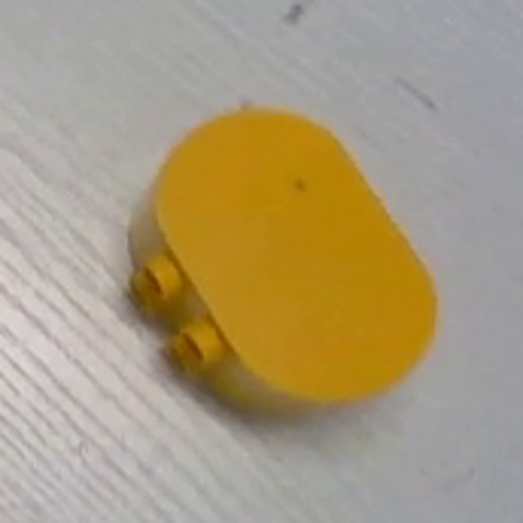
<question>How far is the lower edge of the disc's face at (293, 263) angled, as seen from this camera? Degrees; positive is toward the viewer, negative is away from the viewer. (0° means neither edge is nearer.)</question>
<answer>13</answer>
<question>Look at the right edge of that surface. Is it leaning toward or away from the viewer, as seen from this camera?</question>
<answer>Away</answer>
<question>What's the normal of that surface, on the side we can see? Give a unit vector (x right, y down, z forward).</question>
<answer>x=0.24, y=-0.22, z=-0.94</answer>
